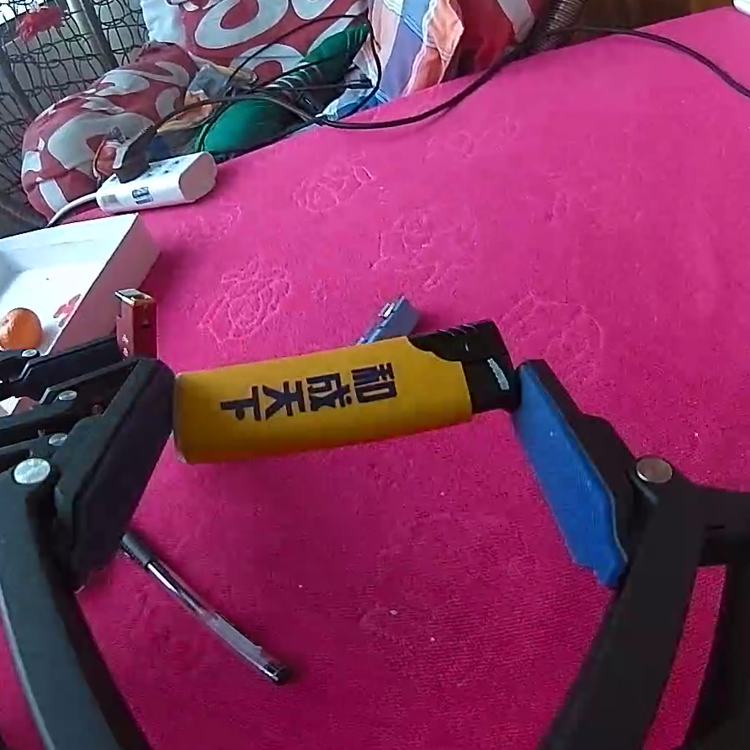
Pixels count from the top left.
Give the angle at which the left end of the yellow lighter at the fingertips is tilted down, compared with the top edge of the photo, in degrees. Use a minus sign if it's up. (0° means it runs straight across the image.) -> 11
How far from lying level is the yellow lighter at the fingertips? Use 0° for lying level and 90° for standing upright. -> 14 deg
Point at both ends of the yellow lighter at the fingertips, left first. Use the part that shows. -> column 172, row 424 and column 511, row 356
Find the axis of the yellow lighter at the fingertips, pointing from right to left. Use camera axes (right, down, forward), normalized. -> x=-0.98, y=0.21, z=-0.03
